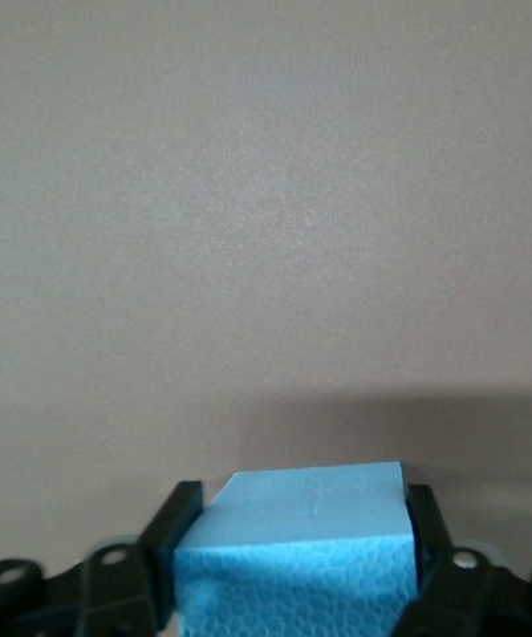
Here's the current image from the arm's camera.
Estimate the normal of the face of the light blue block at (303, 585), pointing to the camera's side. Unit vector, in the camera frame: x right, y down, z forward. x=-0.15, y=0.00, z=-0.99
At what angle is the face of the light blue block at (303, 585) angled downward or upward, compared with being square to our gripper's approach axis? up by 6°
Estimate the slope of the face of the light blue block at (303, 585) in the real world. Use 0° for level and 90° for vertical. 3°
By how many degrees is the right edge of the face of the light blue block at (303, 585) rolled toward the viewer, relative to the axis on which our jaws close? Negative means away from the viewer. 1
